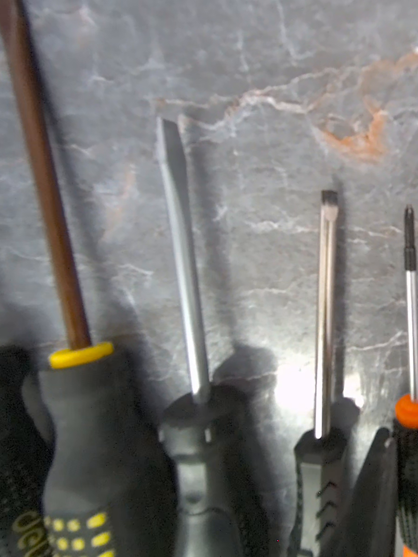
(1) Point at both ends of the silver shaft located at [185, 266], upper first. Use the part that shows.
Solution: [166, 119] and [203, 404]
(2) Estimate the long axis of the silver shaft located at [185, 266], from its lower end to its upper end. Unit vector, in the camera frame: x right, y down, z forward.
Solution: [-0.11, -0.99, -0.09]
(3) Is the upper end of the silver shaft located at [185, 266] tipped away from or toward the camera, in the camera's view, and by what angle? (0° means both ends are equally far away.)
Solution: Toward by 4°
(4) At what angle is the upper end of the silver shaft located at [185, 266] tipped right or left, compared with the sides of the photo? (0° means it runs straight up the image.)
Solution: Left by 7°
